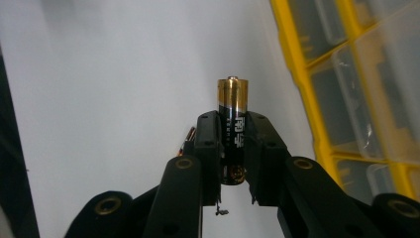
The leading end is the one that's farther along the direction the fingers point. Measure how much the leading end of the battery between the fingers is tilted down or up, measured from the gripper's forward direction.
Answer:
73 degrees up.
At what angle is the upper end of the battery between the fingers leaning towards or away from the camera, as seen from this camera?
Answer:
4 degrees towards.
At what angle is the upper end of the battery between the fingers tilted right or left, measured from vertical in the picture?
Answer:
0 degrees.
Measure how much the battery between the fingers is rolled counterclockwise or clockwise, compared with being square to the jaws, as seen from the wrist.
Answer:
1 degree counterclockwise.
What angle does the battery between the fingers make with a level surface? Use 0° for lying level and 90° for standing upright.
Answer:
7 degrees.
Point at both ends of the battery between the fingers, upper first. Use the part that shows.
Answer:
<233, 76> and <233, 184>
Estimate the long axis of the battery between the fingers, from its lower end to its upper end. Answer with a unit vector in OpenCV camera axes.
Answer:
[-0.01, -1.00, -0.02]
